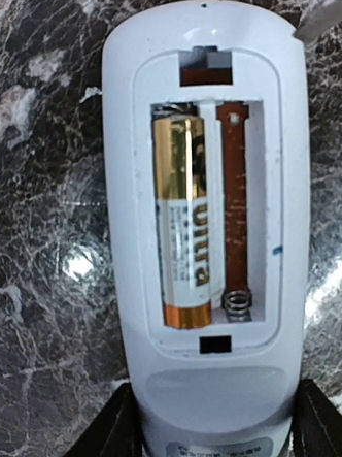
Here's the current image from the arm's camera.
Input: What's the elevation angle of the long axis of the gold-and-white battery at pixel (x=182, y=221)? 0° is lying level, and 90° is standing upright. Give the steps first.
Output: Ends: upper (x=178, y=113); lower (x=188, y=328)
Axis, lower to upper (right, down, forward): x=-0.05, y=-0.97, z=-0.22
Up: x=-0.07, y=0.19, z=-0.98
Result: 2°
